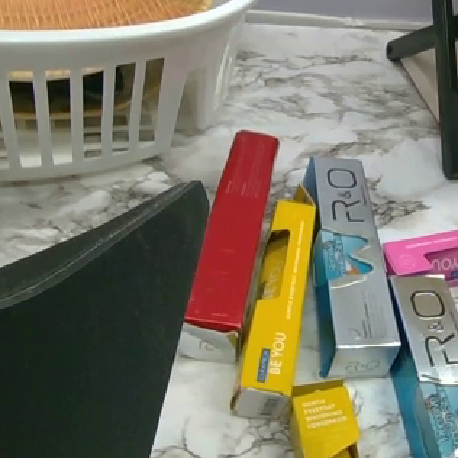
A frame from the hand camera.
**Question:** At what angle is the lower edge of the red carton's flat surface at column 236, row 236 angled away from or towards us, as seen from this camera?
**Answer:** Towards us by 37°.

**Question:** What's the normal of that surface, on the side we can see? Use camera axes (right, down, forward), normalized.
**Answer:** [0.08, -0.61, -0.79]

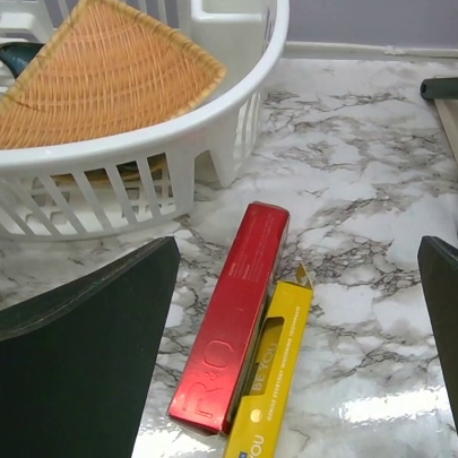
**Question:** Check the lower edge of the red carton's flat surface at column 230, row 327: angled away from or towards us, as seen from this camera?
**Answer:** Towards us.

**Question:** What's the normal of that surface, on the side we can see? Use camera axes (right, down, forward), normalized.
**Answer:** [-0.03, -0.47, -0.88]

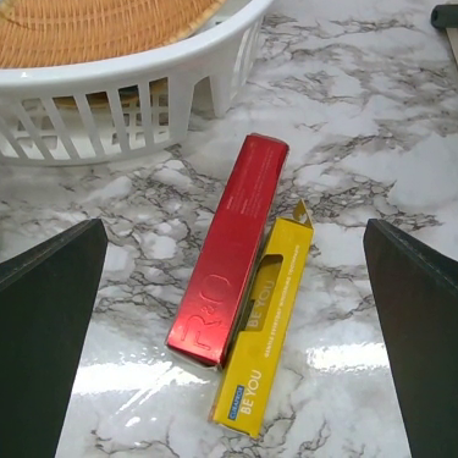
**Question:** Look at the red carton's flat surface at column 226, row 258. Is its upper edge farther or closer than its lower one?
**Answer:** Farther.

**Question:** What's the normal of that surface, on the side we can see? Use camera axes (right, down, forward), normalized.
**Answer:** [0.05, -0.34, -0.94]

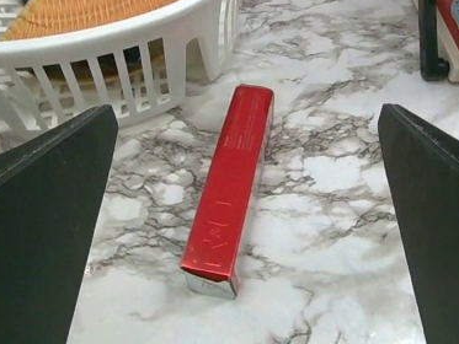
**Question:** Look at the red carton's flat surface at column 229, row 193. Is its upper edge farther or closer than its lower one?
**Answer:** Farther.

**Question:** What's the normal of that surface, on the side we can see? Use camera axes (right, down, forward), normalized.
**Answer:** [-0.03, -0.49, -0.87]

